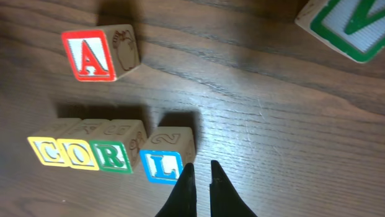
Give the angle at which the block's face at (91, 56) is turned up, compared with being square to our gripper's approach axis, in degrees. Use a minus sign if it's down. -2
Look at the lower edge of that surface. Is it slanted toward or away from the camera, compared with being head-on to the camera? away
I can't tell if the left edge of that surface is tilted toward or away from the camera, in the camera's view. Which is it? away
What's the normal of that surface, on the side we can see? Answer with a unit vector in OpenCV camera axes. x=-0.25, y=0.45, z=-0.86
